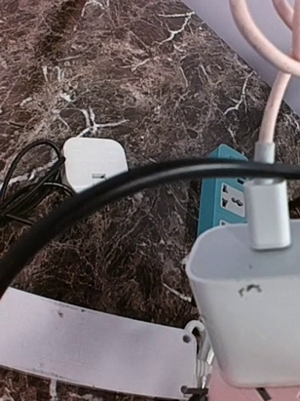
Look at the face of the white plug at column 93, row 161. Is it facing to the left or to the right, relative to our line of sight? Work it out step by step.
Normal (right, down, forward): (0.44, -0.45, -0.77)
Result: Right.
